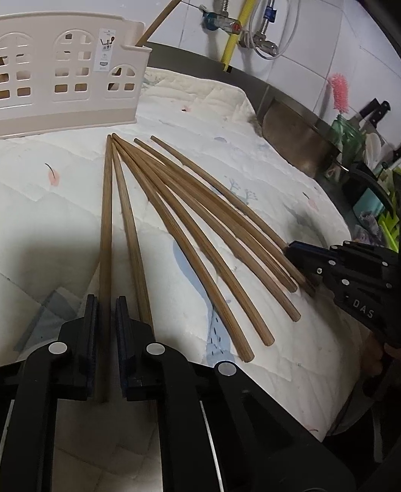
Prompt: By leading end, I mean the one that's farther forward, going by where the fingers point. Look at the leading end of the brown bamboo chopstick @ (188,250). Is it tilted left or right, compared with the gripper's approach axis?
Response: Left

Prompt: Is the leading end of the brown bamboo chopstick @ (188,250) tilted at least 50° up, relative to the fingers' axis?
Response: No

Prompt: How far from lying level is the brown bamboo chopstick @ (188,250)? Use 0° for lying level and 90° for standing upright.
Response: 0°

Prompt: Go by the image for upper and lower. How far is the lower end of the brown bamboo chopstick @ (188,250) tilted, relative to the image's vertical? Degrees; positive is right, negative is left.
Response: 32

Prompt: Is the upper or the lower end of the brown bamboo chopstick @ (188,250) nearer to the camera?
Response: The lower end

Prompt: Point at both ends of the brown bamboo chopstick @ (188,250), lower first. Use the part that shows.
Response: (248,361) and (115,145)

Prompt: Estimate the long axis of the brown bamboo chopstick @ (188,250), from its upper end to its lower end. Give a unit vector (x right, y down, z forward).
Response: x=0.52, y=0.78, z=-0.36

